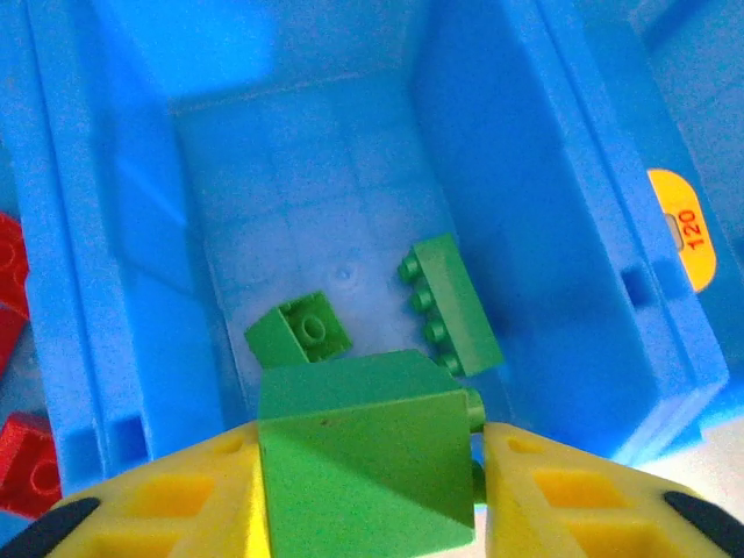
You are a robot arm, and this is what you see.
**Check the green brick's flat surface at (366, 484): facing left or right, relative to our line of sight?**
right

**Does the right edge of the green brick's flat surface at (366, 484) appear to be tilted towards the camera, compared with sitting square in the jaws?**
no

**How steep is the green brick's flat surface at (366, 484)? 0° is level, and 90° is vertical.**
14 degrees

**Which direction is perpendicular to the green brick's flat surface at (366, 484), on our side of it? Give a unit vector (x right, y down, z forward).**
x=0.14, y=0.06, z=-0.99

